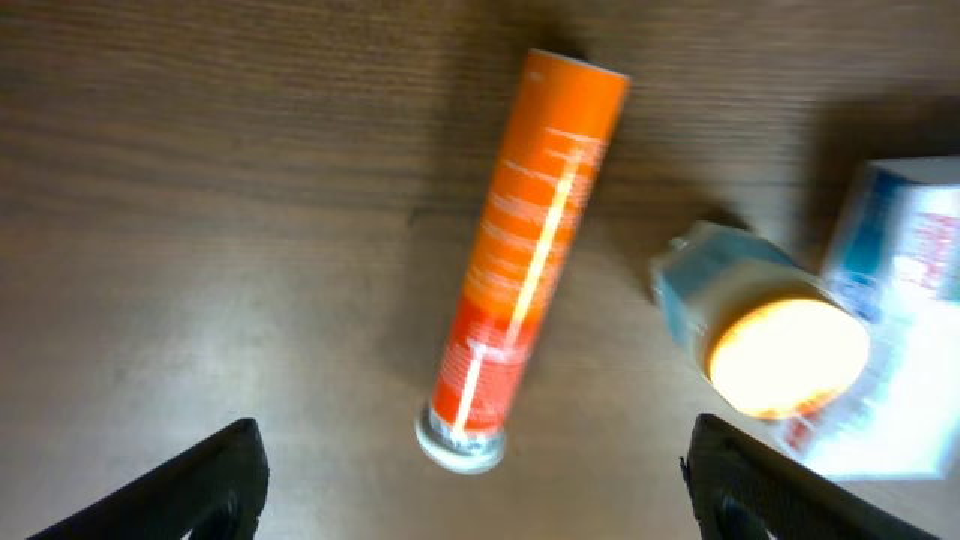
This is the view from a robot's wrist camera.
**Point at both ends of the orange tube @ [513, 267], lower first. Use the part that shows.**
[450, 469] and [578, 60]

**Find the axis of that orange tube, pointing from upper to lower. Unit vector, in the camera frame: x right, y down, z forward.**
(-0.24, 0.87, 0.43)

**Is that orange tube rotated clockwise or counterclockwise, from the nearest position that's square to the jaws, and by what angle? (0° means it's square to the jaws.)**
CW by 14°

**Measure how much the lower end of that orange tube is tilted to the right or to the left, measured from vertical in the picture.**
Left by 17°

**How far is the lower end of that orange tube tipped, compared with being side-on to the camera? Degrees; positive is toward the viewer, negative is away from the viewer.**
-29

